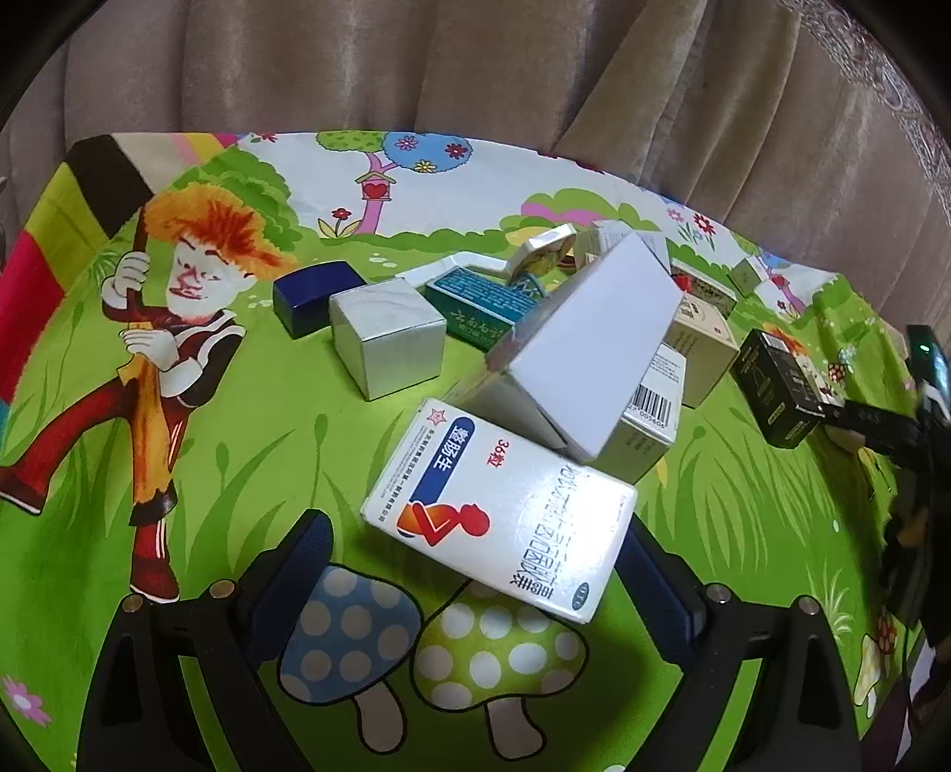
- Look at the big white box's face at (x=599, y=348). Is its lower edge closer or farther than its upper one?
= closer
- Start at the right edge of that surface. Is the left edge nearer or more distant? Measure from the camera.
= nearer
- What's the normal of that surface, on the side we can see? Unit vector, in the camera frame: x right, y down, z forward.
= [0.37, -0.18, -0.91]
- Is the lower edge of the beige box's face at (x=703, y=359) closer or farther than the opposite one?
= farther
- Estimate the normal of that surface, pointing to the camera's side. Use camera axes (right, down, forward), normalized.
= [-0.27, 0.65, -0.72]
